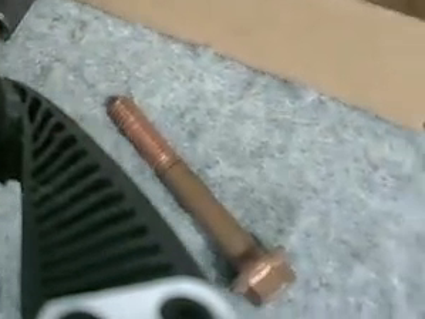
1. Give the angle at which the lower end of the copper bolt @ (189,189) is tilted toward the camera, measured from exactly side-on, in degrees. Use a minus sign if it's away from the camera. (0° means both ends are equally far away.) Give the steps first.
Ends: lower (278,294); upper (112,98)
Axis, upper to lower (right, down, forward): [0.65, 0.74, -0.20]
Result: 11
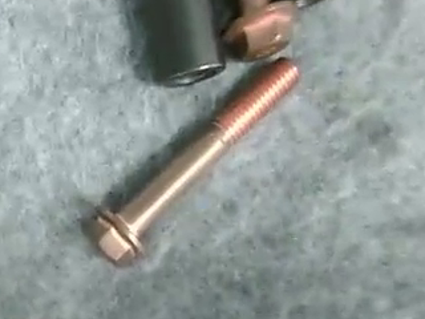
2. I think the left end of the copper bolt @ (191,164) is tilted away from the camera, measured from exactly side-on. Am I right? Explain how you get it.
Ends: left (101,251); right (295,64)
Axis, right to left (right, down, forward): [-0.68, 0.66, -0.32]
Result: No
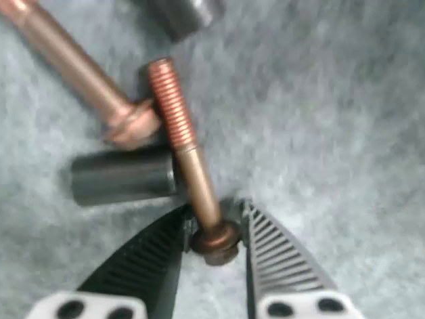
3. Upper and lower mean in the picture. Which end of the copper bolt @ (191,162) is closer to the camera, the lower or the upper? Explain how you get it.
Ends: upper (158,60); lower (223,263)
Axis, lower to upper (right, down, forward): [-0.26, -0.89, -0.38]
Result: Upper
